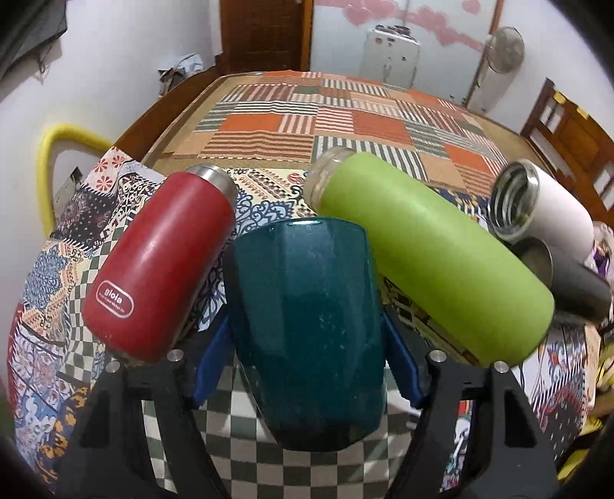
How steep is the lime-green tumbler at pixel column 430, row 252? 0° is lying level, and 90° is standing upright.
2°
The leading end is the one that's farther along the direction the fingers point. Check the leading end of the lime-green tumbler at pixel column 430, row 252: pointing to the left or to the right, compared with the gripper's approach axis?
to the left
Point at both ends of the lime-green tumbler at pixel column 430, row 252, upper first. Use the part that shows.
column 320, row 156 and column 521, row 362
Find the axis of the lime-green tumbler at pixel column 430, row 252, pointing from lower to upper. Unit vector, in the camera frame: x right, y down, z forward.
[-0.63, -0.69, 0.35]
